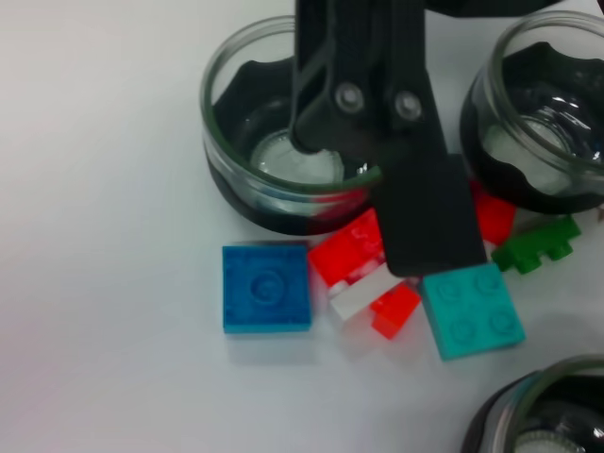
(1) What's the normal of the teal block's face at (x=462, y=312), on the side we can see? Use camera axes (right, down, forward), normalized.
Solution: x=0.05, y=-0.30, z=-0.95
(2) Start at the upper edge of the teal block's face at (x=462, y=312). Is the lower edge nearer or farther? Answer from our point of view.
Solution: nearer
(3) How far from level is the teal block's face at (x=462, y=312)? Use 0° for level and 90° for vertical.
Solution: 7 degrees
